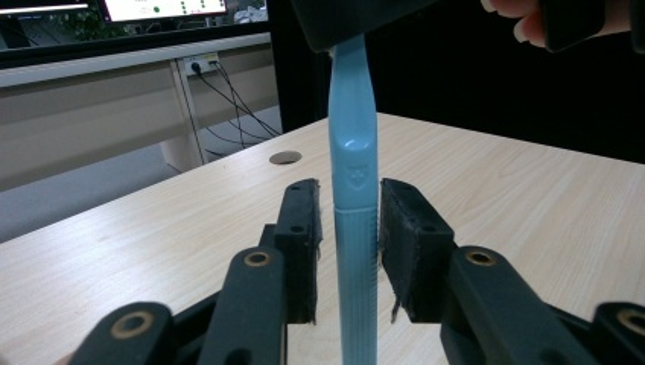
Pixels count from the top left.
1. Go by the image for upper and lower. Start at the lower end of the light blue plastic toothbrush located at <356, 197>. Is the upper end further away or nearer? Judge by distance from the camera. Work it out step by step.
Ends: upper <350, 36>; lower <361, 364>
Axis, lower to upper (right, down, forward): x=-0.07, y=-0.94, z=-0.35
Result: nearer
